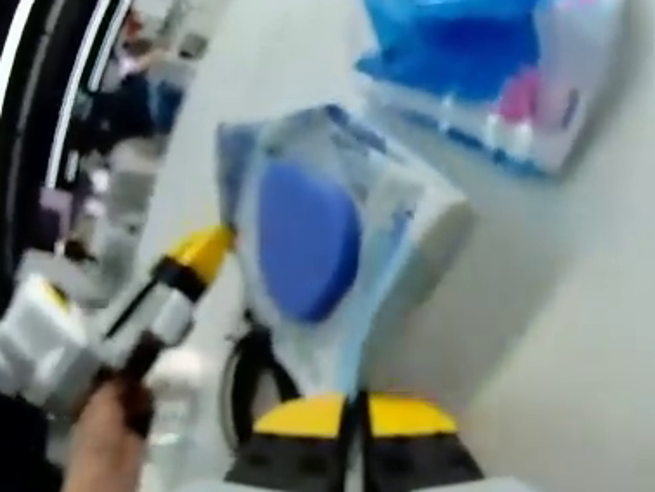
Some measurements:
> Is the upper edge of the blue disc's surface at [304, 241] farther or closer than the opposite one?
farther
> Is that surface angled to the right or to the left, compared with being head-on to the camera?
left
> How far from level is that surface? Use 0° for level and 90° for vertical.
4 degrees
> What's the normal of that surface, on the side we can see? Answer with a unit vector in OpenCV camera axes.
(-0.82, -0.10, -0.57)
